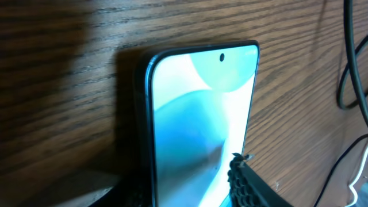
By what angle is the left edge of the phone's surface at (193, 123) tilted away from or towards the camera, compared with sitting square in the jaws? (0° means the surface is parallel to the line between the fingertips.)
37 degrees towards the camera
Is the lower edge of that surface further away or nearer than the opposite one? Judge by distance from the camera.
further away
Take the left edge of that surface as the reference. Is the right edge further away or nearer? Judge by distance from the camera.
further away
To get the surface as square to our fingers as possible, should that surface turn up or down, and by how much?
turn it 6 degrees down
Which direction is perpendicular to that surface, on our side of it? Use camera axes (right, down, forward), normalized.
(0.60, 0.29, -0.75)
